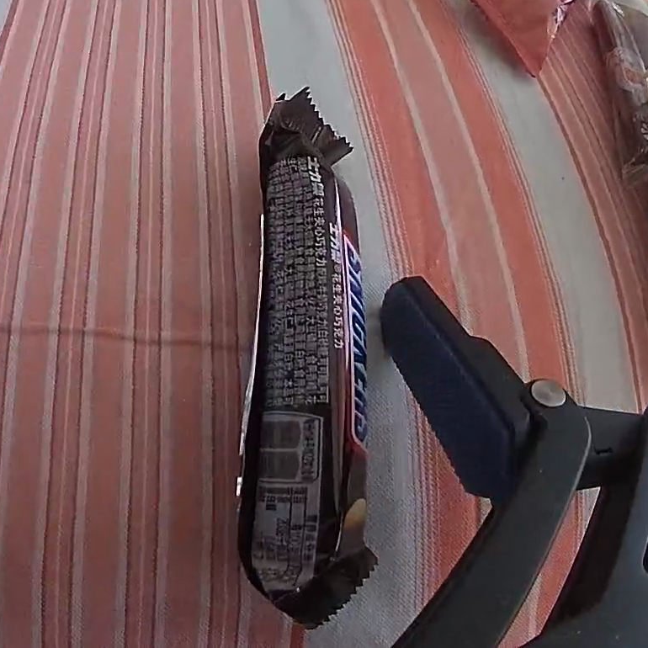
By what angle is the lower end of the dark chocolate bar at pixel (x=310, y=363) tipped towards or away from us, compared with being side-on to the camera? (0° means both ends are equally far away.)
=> towards us by 14 degrees
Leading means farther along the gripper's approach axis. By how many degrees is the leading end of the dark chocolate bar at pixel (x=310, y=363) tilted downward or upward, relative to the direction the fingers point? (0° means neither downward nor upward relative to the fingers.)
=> upward by 39 degrees
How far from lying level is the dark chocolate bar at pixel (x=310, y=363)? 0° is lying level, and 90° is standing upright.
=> 0 degrees
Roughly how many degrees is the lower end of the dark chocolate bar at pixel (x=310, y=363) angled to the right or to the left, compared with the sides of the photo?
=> to the left by 2 degrees
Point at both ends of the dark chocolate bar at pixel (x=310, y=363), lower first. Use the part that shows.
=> (x=287, y=627) and (x=302, y=90)
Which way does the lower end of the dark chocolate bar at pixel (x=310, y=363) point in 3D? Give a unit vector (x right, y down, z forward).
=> (0.02, 0.97, -0.26)
